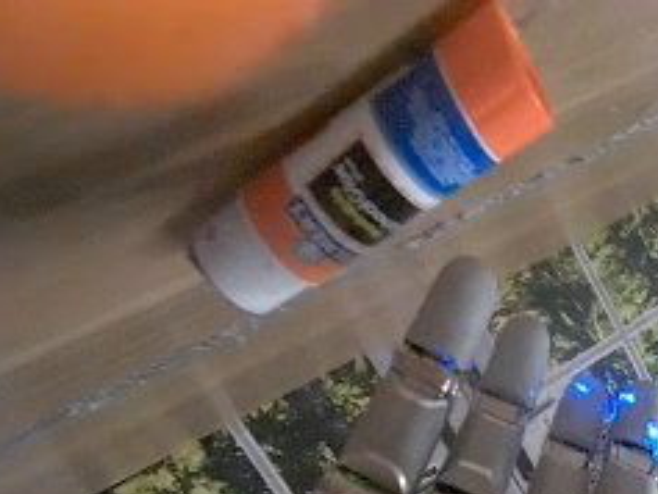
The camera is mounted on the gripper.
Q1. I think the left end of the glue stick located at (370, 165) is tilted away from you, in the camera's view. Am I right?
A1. yes

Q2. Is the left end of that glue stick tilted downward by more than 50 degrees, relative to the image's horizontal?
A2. no

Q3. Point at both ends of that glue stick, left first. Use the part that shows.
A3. (206, 277) and (529, 57)

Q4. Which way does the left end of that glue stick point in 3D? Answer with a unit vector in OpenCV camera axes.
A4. [-0.73, 0.48, 0.49]

